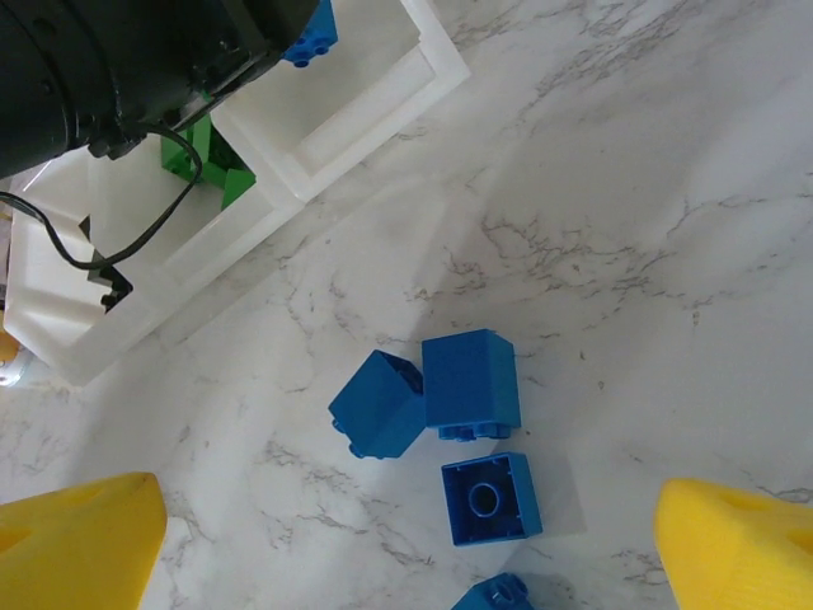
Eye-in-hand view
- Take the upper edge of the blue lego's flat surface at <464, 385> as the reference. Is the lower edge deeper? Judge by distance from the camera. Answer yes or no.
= No.
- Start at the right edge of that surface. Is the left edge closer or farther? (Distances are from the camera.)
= Farther.
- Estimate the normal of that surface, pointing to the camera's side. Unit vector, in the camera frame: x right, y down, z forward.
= [-0.51, -0.29, -0.81]
